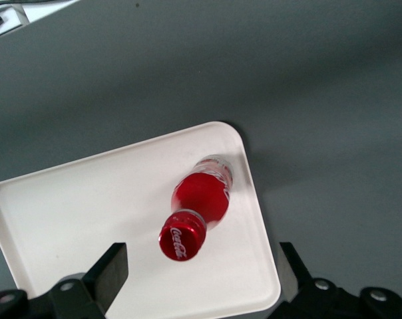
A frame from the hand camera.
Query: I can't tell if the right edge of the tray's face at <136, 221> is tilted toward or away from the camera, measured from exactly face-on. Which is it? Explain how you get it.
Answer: Normal (right, down, forward): (-0.13, 0.16, -0.98)
Result: Toward the camera
